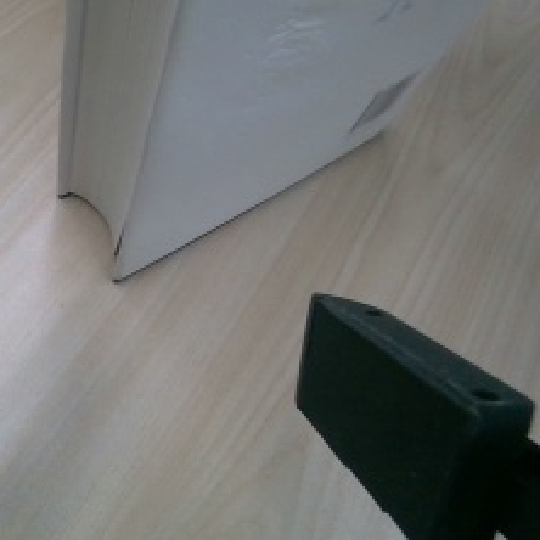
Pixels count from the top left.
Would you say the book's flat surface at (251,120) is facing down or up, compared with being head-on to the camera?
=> down
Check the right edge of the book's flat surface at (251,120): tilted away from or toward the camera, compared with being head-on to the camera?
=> away
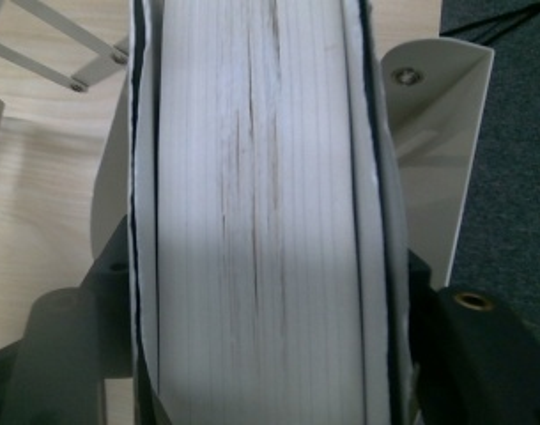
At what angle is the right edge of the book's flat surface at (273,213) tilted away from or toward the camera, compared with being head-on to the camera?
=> away by 6°
